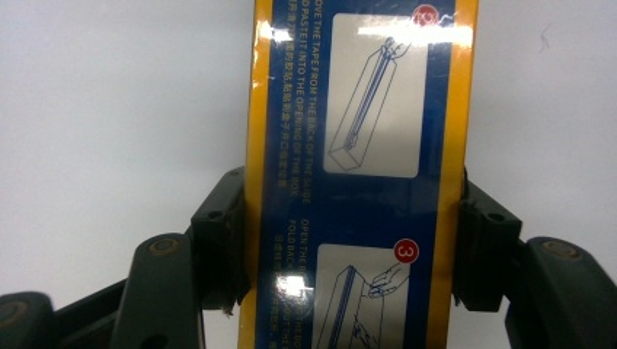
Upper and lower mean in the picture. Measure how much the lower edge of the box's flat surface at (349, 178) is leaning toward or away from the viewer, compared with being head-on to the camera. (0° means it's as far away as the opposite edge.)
5 degrees away
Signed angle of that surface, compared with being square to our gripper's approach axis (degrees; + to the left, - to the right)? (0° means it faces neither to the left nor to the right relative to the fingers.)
5
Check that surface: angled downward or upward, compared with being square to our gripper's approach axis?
up
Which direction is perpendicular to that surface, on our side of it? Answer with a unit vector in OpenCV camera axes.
(-0.07, 0.07, -0.99)
